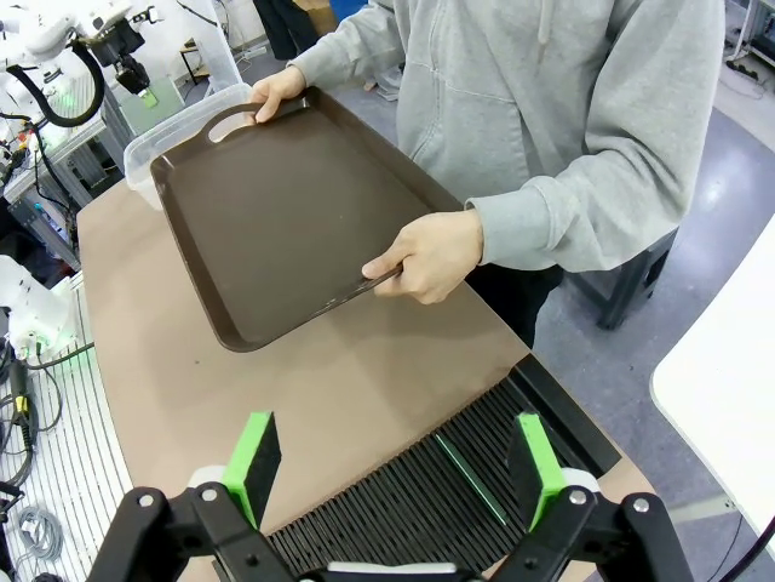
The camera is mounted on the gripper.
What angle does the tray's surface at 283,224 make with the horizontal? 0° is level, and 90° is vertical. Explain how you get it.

Normal (right, down, forward): (0.00, -0.55, -0.84)
Up: (-0.13, -0.52, -0.84)
Result: 8 deg

